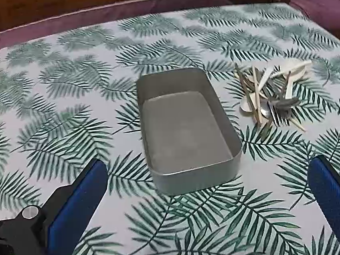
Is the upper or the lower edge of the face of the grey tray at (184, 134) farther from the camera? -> the upper edge
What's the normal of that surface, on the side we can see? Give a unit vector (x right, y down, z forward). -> x=-0.09, y=-0.68, z=-0.73
